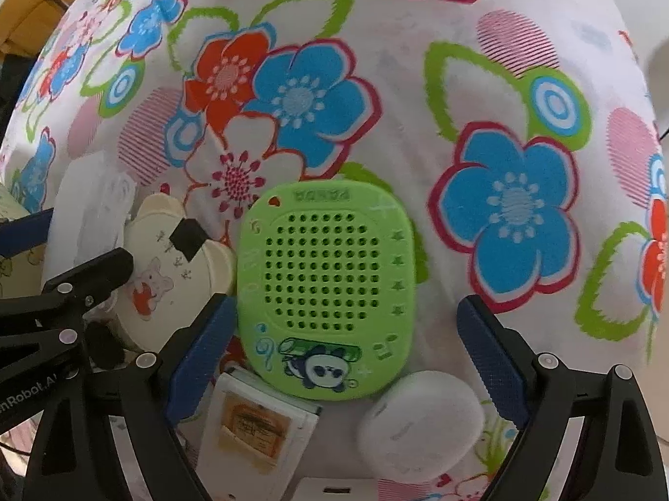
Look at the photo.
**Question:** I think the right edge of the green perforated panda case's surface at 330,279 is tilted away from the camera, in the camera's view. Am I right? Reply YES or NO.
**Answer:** NO

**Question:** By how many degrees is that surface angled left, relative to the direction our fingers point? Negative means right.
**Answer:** 8

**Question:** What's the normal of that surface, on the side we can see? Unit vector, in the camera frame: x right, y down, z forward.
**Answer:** x=-0.16, y=-0.07, z=-0.98

